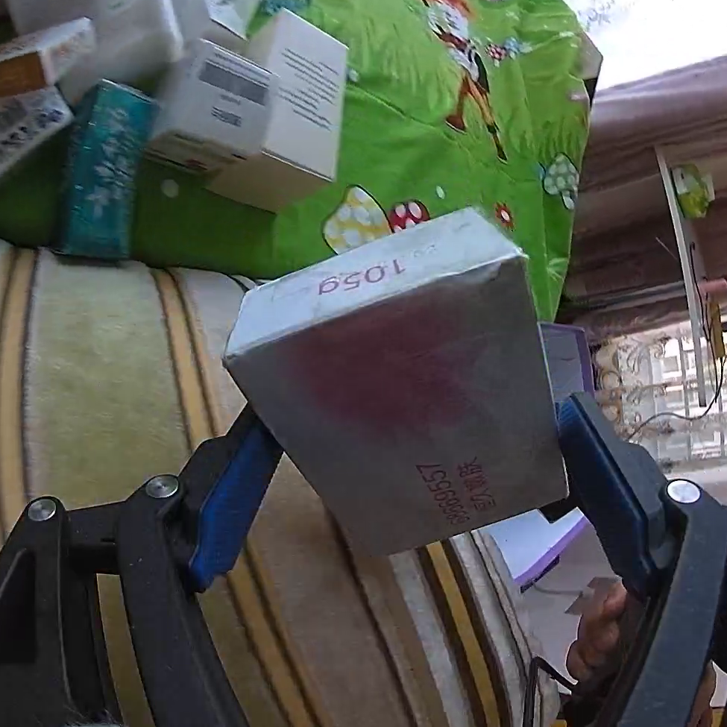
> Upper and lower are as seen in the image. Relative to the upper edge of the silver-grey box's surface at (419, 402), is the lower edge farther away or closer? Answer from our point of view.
Farther away
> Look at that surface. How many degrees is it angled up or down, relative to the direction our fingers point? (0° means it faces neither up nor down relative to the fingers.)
Down by 6°
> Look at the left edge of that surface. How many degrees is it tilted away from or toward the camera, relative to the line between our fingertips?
Toward by 9°
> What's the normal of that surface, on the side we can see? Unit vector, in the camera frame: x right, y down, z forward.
(0.05, 0.53, -0.85)
